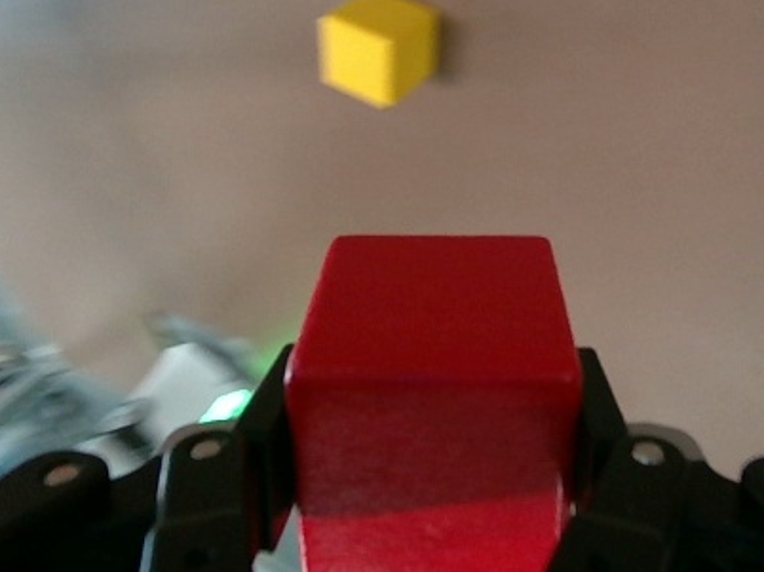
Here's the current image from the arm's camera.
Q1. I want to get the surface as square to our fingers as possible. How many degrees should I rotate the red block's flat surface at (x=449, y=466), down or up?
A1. turn it 9 degrees up

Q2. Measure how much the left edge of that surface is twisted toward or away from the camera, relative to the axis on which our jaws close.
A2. 1 degree away from the camera

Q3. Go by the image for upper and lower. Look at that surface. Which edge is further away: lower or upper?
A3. the lower edge

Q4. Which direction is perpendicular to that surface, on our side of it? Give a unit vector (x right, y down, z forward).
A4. x=-0.14, y=0.48, z=-0.87

